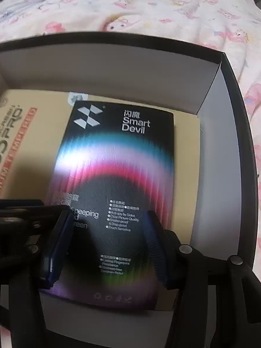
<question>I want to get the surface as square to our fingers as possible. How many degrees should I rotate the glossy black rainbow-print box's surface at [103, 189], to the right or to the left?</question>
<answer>Turn it 4° right</answer>
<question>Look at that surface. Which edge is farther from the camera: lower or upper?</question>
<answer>Upper</answer>
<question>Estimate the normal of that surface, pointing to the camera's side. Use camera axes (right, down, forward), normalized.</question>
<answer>(0.07, -0.33, -0.94)</answer>
